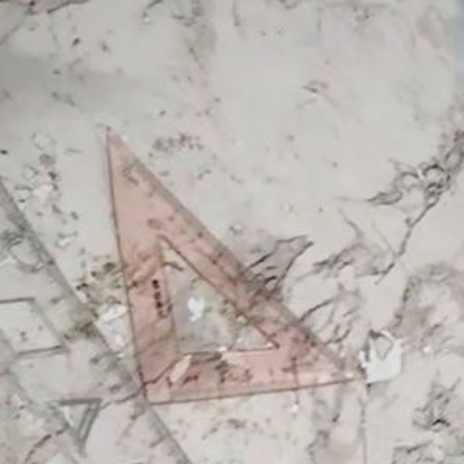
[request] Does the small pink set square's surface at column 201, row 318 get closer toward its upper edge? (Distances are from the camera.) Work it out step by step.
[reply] Normal (right, down, forward): x=0.60, y=-0.30, z=-0.74
Result: Nope.
